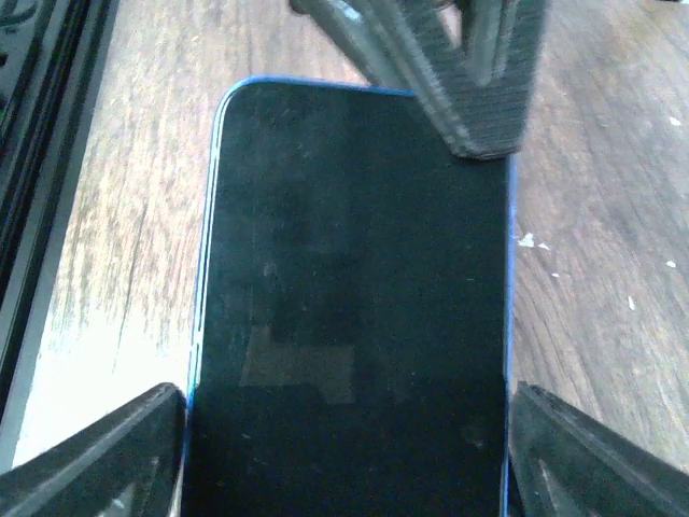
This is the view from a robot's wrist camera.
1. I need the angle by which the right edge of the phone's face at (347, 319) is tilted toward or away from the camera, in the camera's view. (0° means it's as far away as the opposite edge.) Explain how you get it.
Normal (right, down, forward): (0.10, -0.17, -0.98)
Result: 6 deg away.
